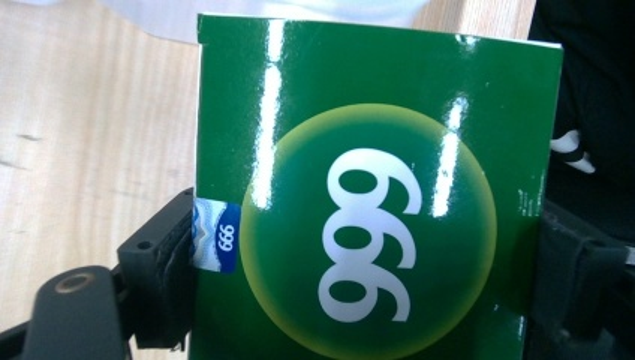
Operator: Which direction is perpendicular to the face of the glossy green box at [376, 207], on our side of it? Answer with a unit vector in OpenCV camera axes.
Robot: x=-0.03, y=0.06, z=-1.00
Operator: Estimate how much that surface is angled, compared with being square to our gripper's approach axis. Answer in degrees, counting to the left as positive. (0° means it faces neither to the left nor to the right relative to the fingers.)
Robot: 2
